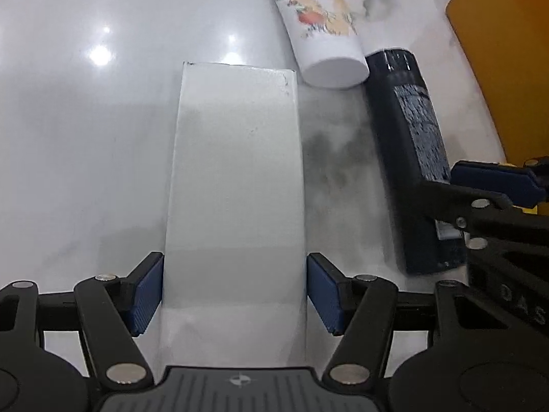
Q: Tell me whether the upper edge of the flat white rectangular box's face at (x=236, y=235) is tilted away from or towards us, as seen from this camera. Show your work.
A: Normal (right, down, forward): x=0.16, y=-0.32, z=-0.94
Result: Away from us
